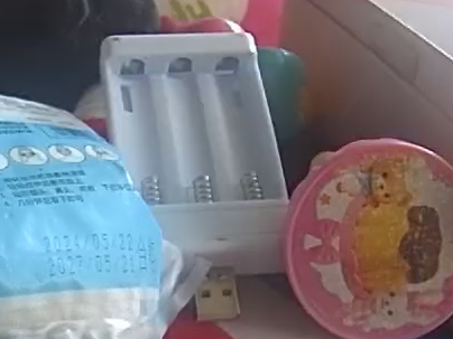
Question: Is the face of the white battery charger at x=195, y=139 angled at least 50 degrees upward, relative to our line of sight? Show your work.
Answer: Normal (right, down, forward): [0.13, -0.48, -0.87]
Result: No

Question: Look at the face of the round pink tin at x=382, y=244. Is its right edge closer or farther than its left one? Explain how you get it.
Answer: Normal (right, down, forward): [0.11, 0.19, -0.97]
Result: Farther

